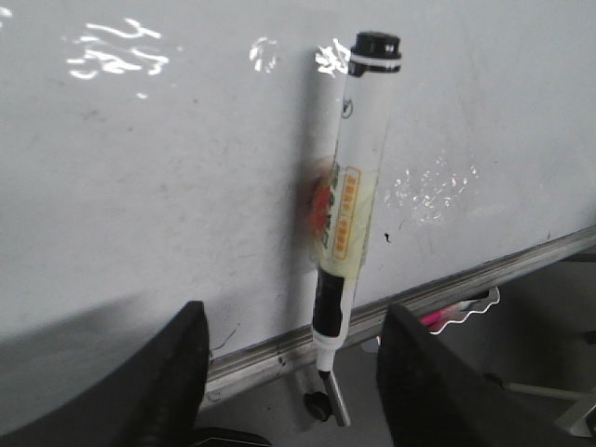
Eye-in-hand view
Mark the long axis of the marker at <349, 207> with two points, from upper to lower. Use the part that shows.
<380, 32> and <318, 379>
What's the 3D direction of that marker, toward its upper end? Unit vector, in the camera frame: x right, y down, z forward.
[0.10, -0.86, -0.50]
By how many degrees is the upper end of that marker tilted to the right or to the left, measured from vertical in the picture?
Right by 10°.
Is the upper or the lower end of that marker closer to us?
Upper.
